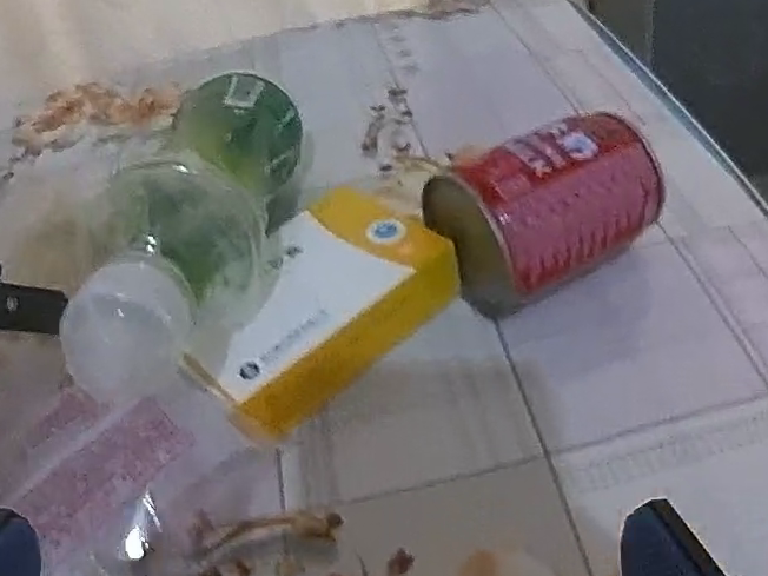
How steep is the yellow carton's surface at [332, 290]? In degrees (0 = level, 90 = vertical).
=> 1 degree
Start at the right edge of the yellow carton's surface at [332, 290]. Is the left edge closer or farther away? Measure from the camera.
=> farther away
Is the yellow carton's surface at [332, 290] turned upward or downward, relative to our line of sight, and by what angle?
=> upward by 47 degrees
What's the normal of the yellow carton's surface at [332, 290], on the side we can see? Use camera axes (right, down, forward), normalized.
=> x=-0.11, y=-0.72, z=-0.68
